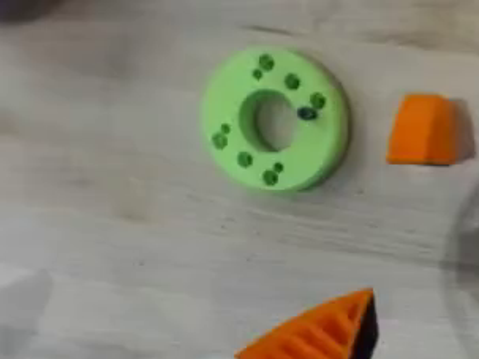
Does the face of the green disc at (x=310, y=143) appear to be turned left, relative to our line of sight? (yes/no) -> Yes
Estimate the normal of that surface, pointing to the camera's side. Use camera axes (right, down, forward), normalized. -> [-0.49, 0.02, -0.87]
